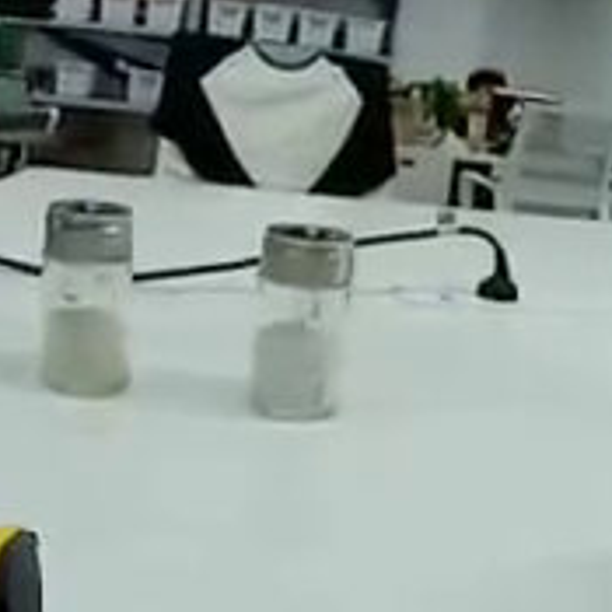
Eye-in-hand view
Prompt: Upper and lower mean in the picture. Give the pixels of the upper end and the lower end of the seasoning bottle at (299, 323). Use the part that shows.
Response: (308, 225) and (292, 420)

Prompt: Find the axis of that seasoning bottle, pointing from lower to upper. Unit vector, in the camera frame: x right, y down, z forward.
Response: (0.09, -0.97, -0.23)

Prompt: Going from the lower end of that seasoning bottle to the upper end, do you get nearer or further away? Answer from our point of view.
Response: Nearer.

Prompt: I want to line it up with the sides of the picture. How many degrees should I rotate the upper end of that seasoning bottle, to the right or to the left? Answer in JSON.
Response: {"turn": "left", "degrees": 5}

